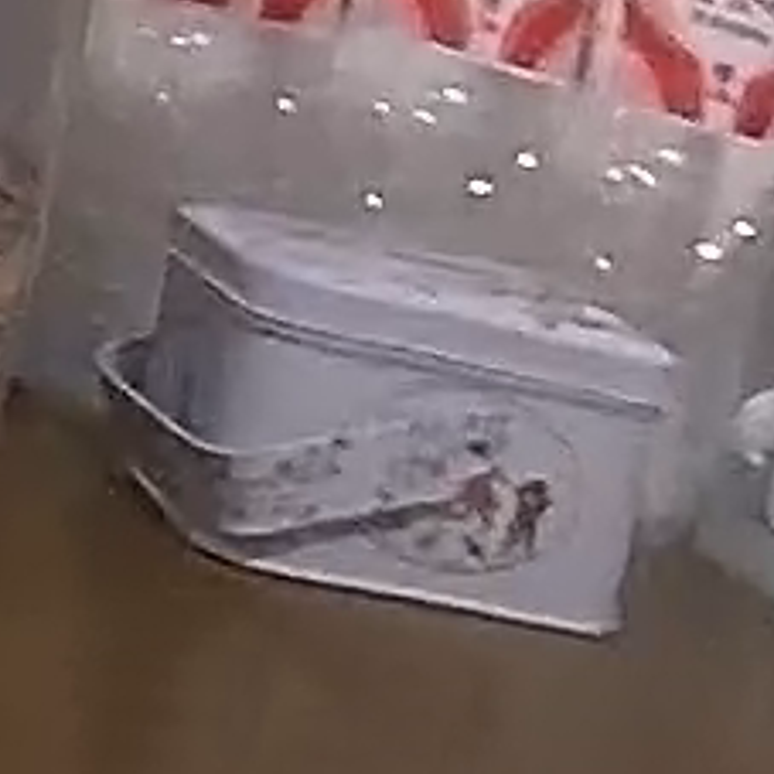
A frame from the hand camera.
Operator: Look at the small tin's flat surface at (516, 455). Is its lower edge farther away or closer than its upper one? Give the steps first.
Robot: Normal (right, down, forward): x=0.38, y=0.22, z=-0.90
Result: Farther away
